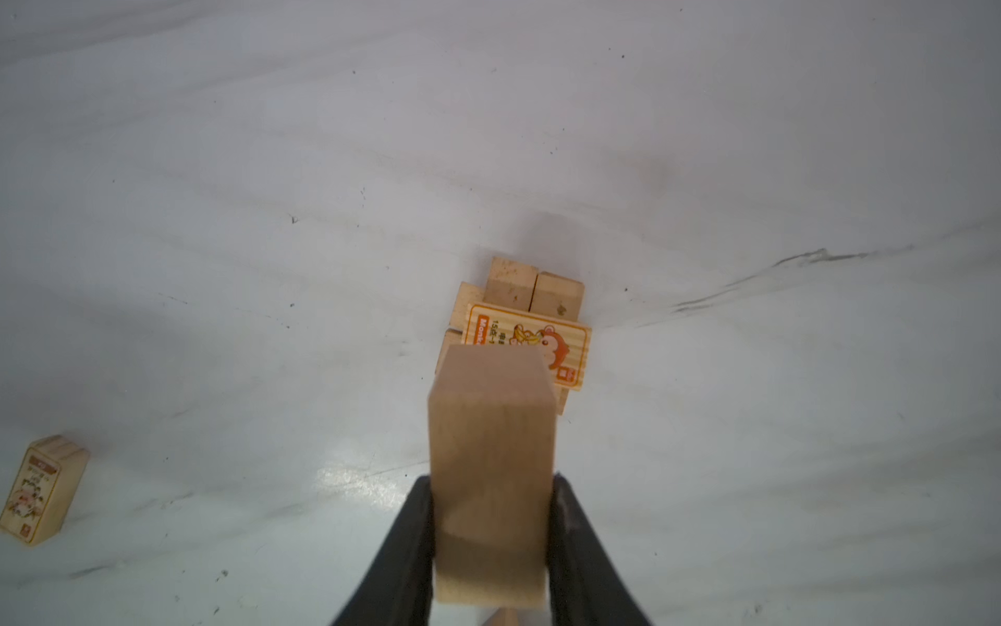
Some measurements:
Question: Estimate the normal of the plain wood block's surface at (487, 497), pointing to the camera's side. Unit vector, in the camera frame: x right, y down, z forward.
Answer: [0.04, 0.26, -0.97]

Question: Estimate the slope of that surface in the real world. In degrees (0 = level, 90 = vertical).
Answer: 12 degrees

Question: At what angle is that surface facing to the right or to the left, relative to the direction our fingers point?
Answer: 0 degrees

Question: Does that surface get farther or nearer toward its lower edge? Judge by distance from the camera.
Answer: Farther

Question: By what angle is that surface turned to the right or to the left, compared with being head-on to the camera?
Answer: 0 degrees

